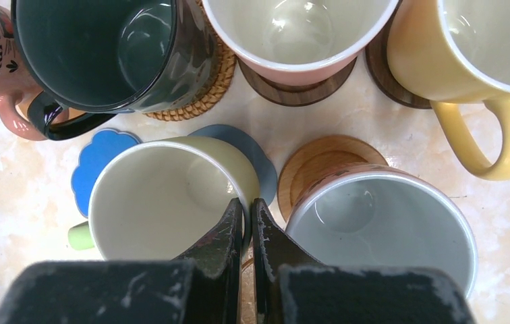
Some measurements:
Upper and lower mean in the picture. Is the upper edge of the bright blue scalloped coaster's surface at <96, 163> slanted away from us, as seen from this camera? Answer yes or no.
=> No
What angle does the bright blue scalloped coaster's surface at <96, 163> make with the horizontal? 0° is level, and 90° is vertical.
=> 0 deg
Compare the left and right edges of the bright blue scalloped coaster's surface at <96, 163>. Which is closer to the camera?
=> The right edge
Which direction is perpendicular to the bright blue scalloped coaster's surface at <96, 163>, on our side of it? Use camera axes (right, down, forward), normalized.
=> x=-0.15, y=0.14, z=-0.98
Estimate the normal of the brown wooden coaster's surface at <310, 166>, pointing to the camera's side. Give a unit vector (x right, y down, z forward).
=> x=-0.12, y=0.17, z=-0.98
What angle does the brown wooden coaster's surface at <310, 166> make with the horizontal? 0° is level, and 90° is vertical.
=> 3 deg
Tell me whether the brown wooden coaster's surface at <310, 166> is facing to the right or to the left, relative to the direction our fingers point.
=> To the left
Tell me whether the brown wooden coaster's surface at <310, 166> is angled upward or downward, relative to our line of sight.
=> Downward
